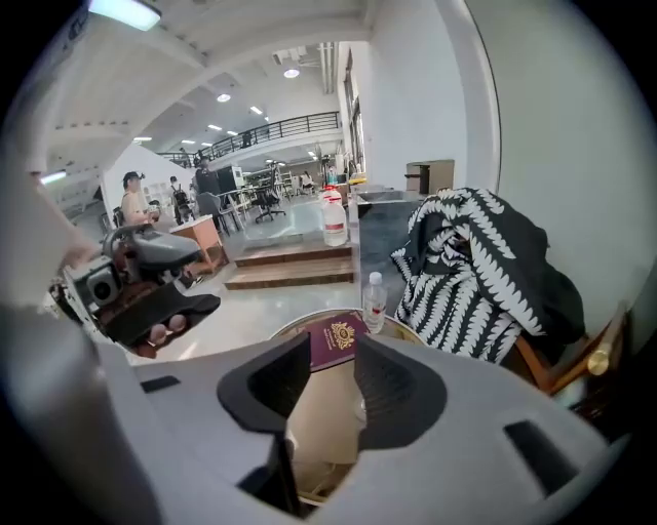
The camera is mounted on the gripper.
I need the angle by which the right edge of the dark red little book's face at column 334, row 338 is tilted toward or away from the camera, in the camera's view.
Toward the camera by 7°
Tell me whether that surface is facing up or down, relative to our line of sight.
Up
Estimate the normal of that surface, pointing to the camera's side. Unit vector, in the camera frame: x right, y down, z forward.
(-0.12, -0.86, -0.50)
